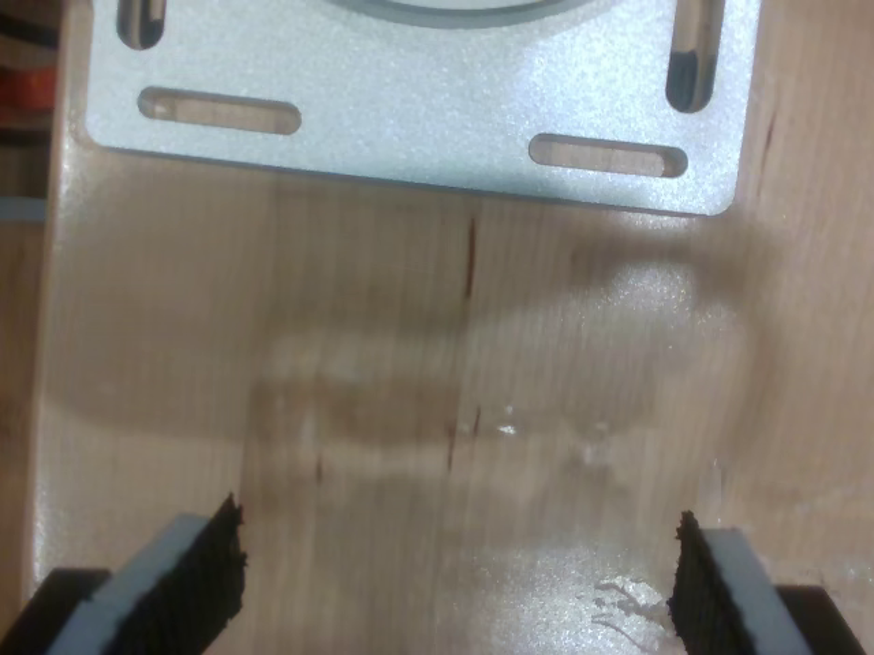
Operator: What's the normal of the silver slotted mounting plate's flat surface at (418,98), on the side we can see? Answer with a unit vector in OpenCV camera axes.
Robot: x=-0.01, y=0.12, z=-0.99
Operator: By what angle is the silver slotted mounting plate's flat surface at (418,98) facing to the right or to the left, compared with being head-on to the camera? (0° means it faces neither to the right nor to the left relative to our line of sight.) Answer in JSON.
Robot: {"direction": "left", "degrees": 2}
